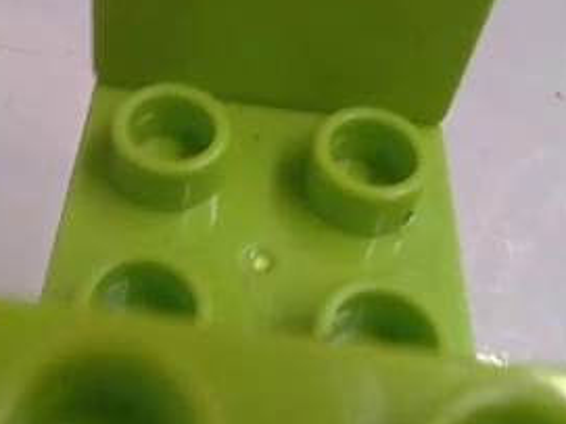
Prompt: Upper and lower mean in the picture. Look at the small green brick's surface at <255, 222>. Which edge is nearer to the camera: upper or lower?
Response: The lower edge.

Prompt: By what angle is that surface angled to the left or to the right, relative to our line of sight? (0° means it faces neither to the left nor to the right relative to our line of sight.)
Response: 8 deg to the right.

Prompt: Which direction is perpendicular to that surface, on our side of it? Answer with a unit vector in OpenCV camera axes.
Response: x=0.15, y=-0.52, z=-0.84

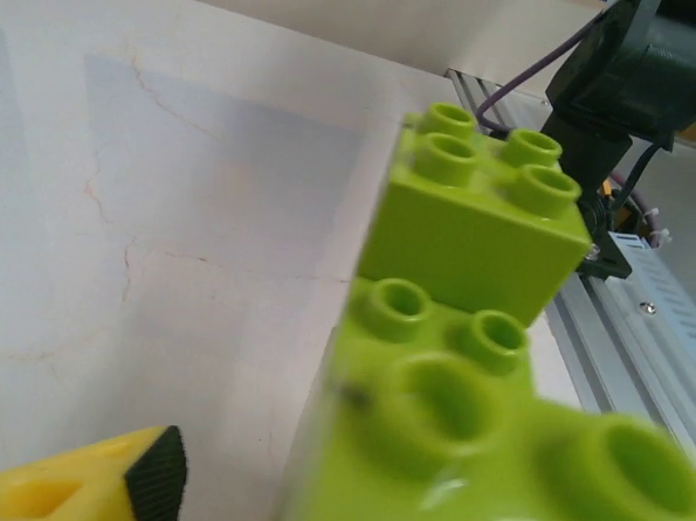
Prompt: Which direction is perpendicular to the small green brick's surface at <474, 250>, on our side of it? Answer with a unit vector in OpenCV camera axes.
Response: x=-0.08, y=0.51, z=-0.86

